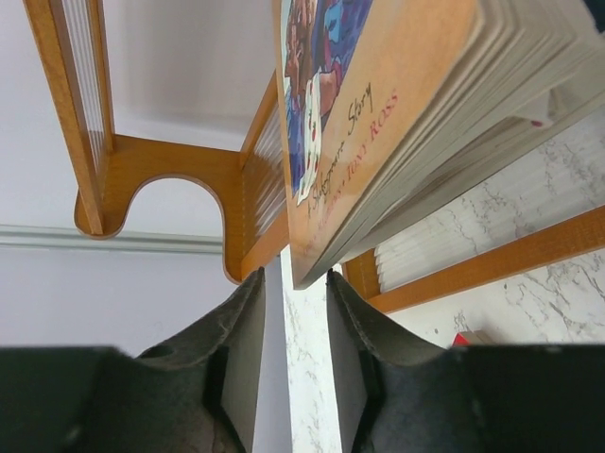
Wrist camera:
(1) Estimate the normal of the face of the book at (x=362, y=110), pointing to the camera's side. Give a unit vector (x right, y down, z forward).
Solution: [-0.96, -0.01, -0.28]
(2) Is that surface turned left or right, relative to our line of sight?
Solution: left
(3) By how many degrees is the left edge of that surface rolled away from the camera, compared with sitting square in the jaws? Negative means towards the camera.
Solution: 74
